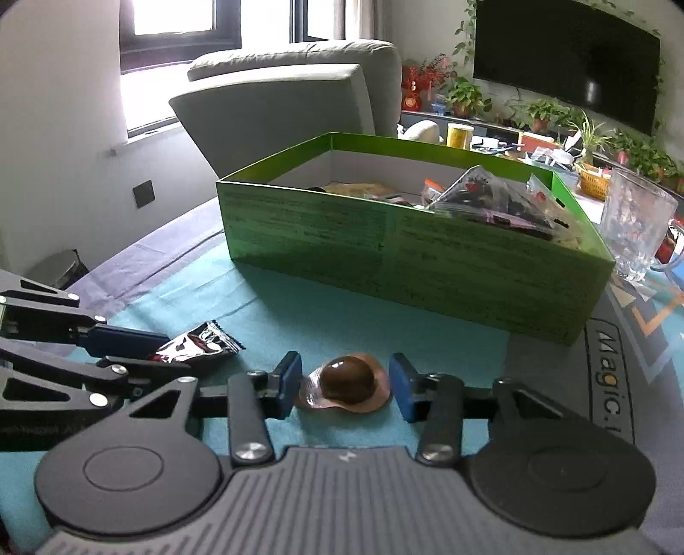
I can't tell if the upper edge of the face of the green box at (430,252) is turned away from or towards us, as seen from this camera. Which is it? Towards.
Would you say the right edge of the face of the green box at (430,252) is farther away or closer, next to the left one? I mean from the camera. Closer.
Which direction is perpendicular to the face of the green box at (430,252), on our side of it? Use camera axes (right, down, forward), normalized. x=-0.39, y=0.55, z=-0.74
